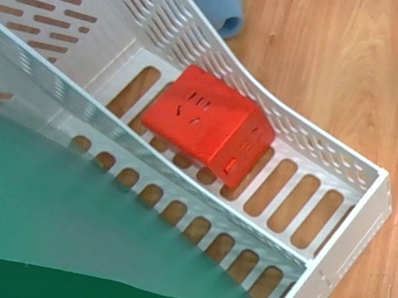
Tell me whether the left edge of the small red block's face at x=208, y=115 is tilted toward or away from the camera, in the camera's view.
Away

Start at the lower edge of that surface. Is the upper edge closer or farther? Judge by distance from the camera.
Farther

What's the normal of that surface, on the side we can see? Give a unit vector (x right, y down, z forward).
(-0.33, -0.37, -0.87)

